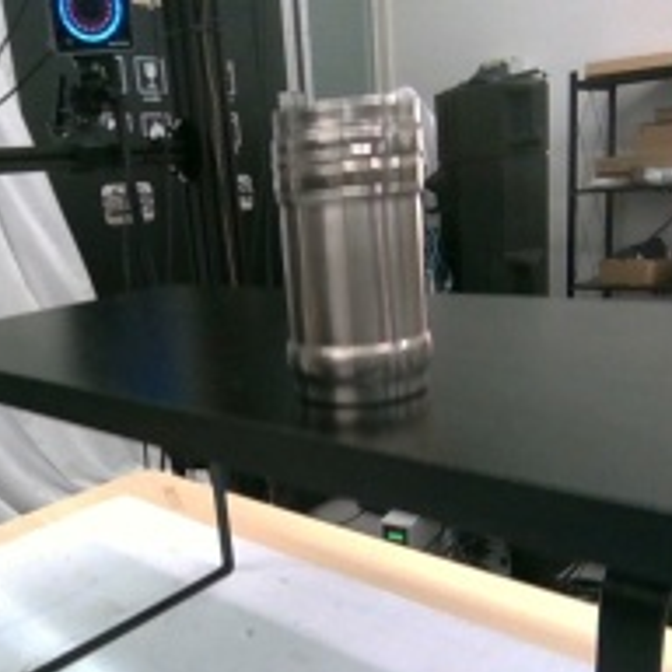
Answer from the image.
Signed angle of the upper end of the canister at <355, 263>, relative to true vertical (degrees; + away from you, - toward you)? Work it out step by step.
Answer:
Ends: upper <347, 88>; lower <363, 426>
Axis, lower to upper (right, down, forward): x=-0.06, y=-0.98, z=-0.19
Up: x=-0.07, y=-0.98, z=-0.19
Result: 0
